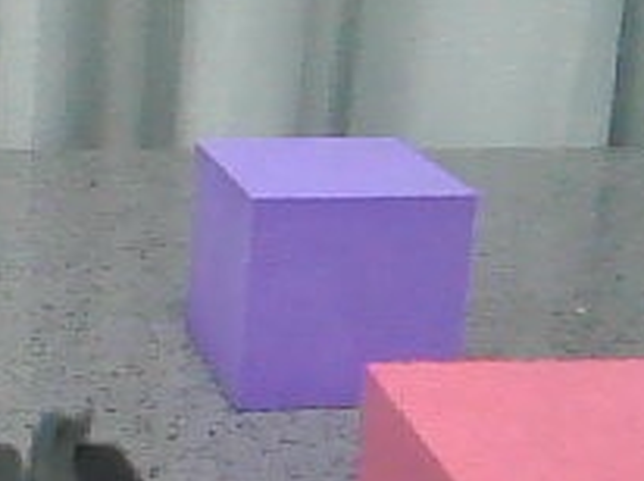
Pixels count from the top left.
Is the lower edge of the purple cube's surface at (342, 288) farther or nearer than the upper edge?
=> Farther
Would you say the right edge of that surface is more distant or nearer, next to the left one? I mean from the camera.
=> More distant
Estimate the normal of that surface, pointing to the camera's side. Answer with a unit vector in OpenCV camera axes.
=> (0.31, 0.30, -0.90)
